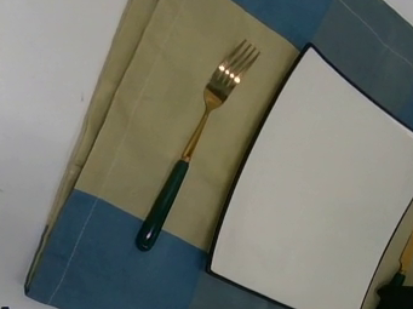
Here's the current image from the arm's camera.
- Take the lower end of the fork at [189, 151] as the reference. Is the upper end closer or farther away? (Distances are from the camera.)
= farther away
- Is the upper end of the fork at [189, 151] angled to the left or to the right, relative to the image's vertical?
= right
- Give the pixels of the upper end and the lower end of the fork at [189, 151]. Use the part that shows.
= [244, 39] and [140, 250]
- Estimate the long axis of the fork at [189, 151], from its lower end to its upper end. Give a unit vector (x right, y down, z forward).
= (0.42, -0.87, 0.25)
